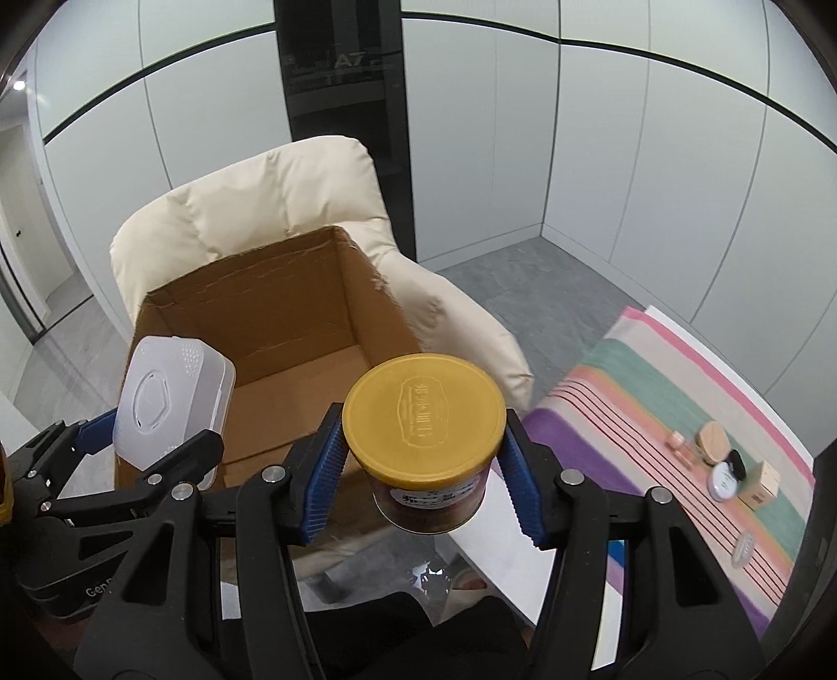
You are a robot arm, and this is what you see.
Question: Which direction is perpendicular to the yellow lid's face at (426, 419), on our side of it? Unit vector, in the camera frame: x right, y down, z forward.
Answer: (-0.01, -0.76, -0.65)

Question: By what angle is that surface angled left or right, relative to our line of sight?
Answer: right by 1 degree

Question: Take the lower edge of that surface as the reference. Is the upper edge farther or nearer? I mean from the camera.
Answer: farther

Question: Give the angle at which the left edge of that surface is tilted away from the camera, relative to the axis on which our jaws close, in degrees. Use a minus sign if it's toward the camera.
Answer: 0

